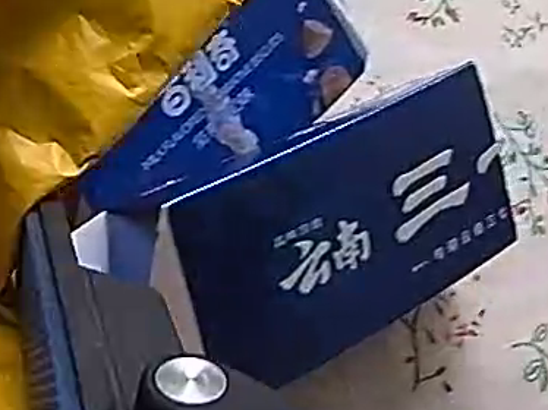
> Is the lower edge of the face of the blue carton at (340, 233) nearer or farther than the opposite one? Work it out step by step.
Normal (right, down, forward): x=0.54, y=0.14, z=-0.83
Result: farther
